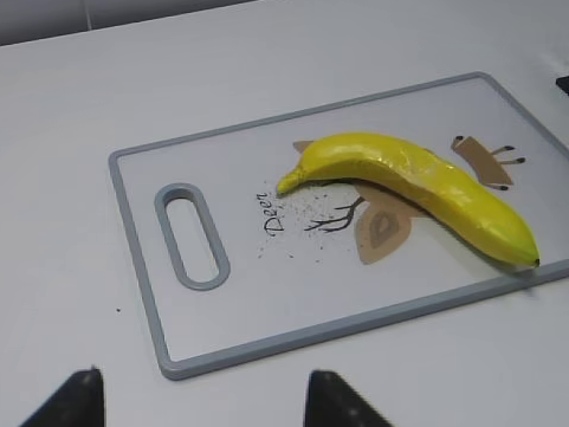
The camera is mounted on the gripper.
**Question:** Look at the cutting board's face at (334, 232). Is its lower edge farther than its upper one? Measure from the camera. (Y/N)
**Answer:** N

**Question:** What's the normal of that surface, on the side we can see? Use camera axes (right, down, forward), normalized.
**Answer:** x=0.06, y=-0.68, z=-0.73

